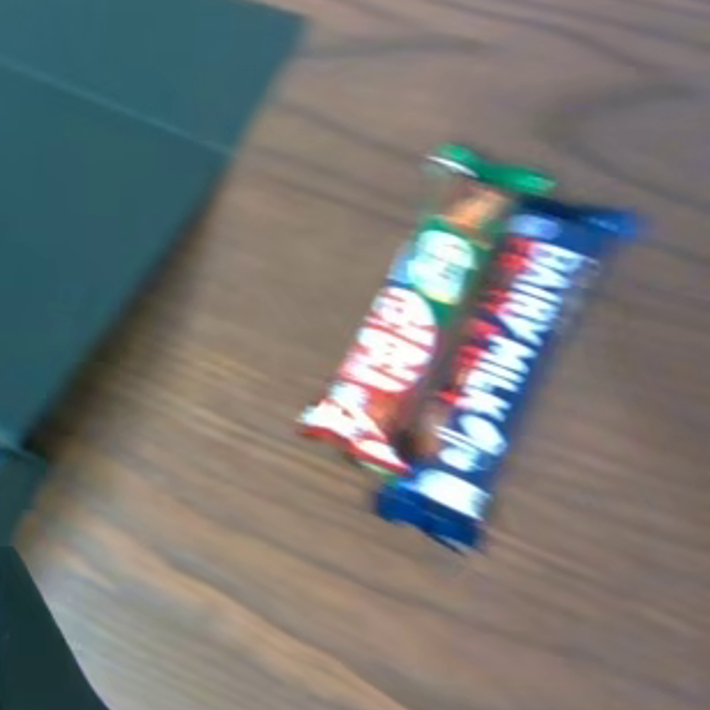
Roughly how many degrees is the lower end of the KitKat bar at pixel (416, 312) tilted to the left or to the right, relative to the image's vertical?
27° to the left.
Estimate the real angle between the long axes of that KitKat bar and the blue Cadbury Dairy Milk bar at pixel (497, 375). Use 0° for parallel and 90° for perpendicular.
3°.
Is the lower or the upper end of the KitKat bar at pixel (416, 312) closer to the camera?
The lower end.
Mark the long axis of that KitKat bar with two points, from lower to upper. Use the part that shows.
(342, 454) and (496, 156)
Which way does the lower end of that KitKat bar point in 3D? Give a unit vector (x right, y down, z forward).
x=-0.41, y=0.88, z=-0.25
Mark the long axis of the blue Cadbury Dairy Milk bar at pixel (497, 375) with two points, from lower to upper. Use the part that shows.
(425, 537) and (574, 201)
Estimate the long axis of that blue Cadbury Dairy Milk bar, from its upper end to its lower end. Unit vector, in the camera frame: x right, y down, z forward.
x=-0.37, y=0.89, z=-0.27
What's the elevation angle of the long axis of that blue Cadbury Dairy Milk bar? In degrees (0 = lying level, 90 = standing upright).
1°.
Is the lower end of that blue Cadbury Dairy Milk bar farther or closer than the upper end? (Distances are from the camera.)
Closer.
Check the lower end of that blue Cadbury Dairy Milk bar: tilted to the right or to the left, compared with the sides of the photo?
To the left.
